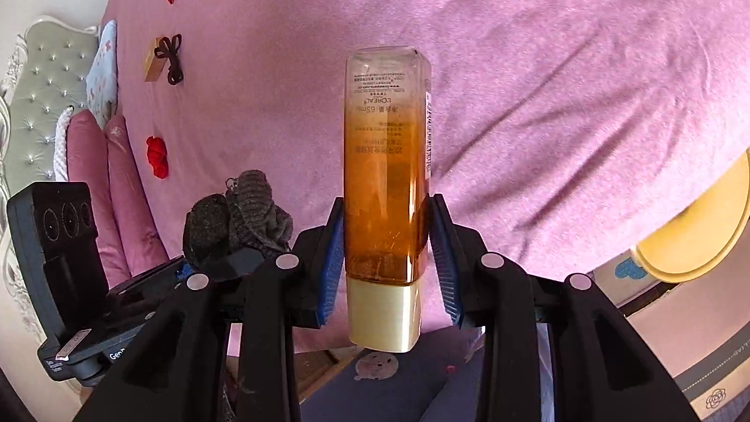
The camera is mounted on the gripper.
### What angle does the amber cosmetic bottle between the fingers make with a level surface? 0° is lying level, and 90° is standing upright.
7 deg

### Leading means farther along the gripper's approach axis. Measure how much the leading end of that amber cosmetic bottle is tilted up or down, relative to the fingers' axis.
Up by 74 deg

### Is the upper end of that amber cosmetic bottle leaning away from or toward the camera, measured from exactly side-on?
Toward the camera

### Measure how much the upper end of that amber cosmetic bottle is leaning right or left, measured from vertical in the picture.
Right by 1 deg

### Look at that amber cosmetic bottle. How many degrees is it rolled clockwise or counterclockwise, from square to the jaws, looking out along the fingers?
Clockwise by 1 deg

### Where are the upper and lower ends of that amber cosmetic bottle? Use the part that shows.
(389,46) and (381,352)

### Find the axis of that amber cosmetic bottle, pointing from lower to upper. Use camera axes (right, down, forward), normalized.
(0.02, -0.97, -0.25)

